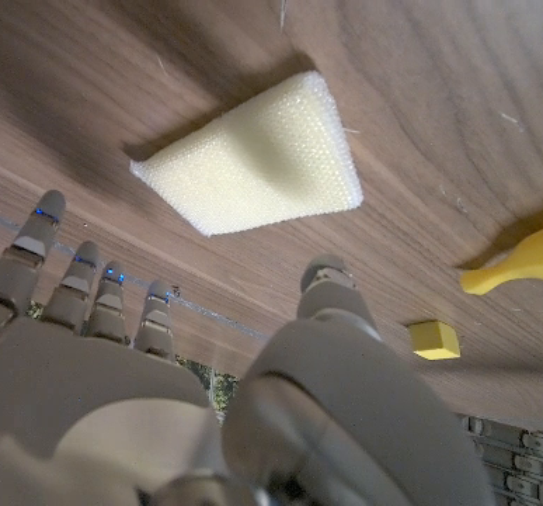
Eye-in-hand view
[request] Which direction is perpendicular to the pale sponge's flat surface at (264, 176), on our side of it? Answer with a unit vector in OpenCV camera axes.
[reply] x=-0.07, y=0.83, z=-0.55
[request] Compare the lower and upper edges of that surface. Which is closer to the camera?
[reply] Upper.
